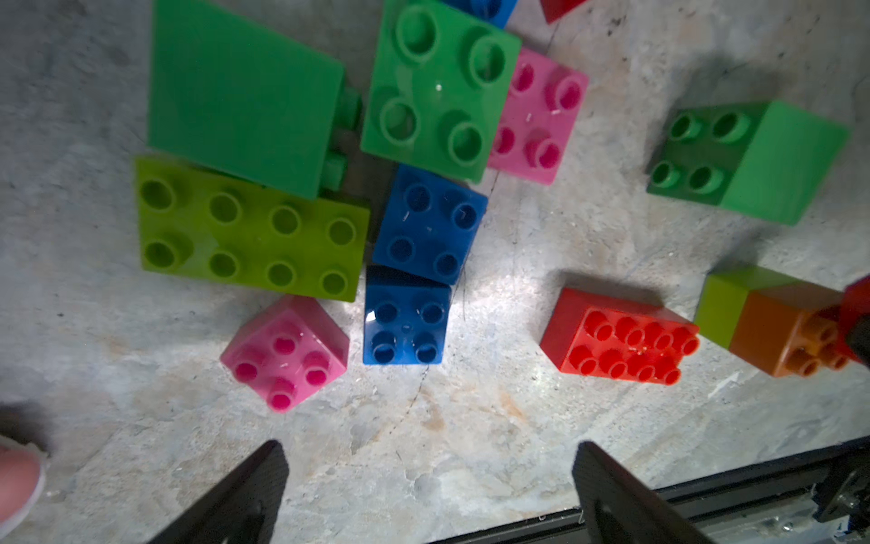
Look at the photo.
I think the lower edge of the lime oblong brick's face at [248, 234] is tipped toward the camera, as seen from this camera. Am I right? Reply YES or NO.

NO

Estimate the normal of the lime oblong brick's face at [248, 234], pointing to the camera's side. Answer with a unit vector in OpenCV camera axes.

x=0.19, y=0.35, z=-0.92

